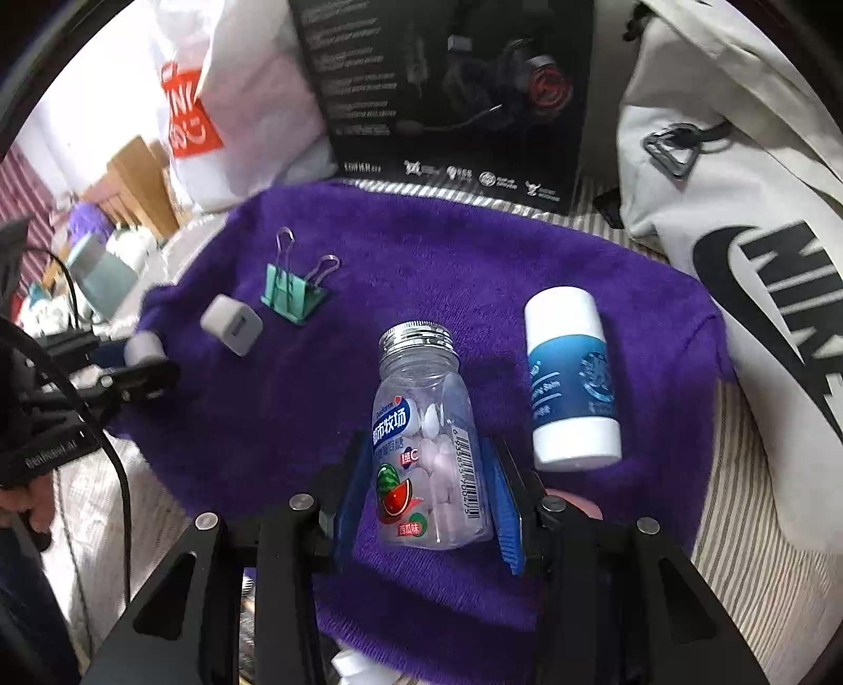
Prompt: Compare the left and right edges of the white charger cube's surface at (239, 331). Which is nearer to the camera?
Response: the left edge

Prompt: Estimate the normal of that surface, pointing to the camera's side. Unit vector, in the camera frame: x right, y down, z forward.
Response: [0.86, 0.28, -0.42]

